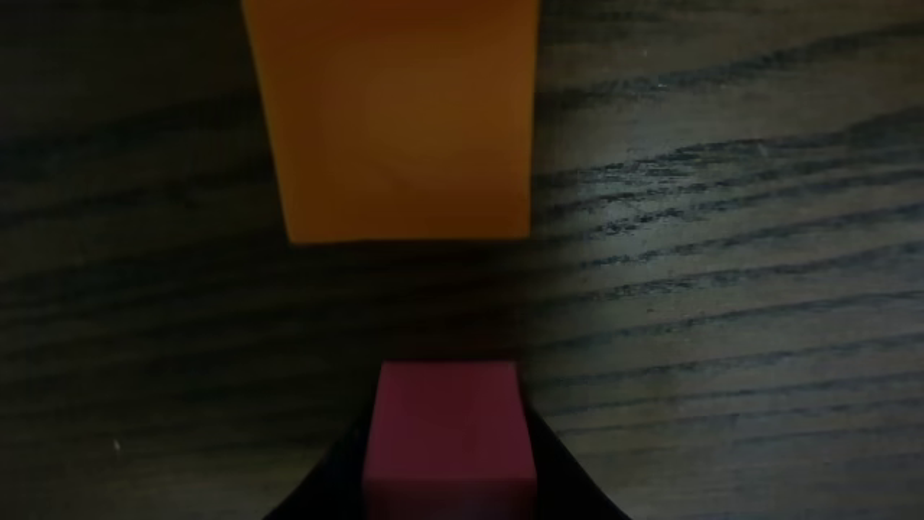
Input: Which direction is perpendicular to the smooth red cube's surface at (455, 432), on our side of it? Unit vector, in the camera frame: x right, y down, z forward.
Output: [0.03, -0.86, -0.51]
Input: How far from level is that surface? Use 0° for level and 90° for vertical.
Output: 86°
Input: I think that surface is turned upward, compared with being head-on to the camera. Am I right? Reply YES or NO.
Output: YES
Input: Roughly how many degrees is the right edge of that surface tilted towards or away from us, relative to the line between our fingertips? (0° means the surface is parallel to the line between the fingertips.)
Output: 2° away
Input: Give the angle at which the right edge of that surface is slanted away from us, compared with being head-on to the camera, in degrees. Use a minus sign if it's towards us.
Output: 2
